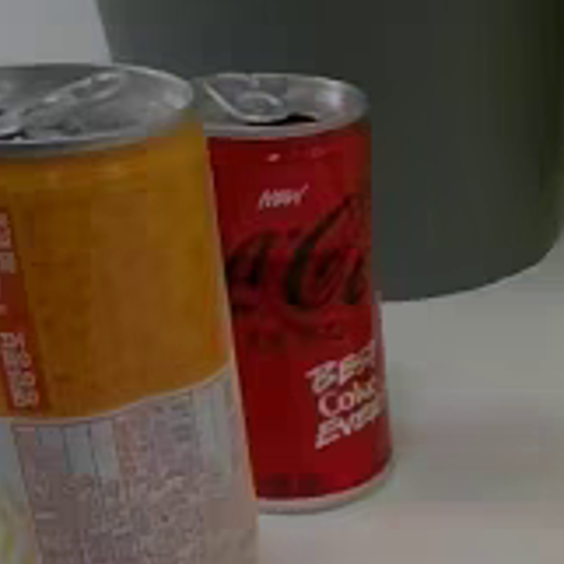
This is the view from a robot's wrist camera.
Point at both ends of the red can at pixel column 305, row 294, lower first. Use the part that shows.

column 332, row 501 and column 277, row 74

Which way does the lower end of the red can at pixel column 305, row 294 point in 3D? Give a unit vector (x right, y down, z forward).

[0.10, 0.93, 0.36]

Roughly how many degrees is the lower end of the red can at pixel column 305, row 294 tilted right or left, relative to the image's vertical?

7 deg right

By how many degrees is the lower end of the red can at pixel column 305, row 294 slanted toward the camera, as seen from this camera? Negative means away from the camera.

-22

